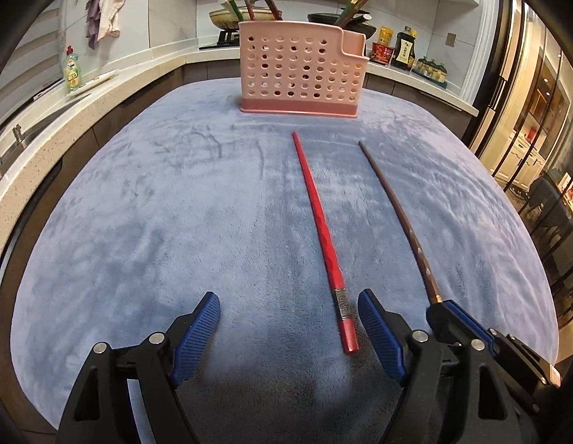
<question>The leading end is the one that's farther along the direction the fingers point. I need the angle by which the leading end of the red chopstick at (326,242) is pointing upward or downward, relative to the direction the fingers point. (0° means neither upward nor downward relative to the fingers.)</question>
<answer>37° upward.</answer>
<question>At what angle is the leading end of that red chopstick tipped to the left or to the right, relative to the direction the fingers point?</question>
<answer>8° to the left.</answer>
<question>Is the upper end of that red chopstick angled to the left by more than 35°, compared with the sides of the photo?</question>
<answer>No.</answer>
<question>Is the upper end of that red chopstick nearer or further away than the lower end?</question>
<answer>Further away.</answer>
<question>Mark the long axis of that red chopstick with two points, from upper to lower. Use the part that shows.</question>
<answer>(293,131) and (352,353)</answer>
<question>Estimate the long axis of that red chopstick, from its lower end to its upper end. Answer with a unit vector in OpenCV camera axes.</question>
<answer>[-0.11, -0.76, 0.64]</answer>
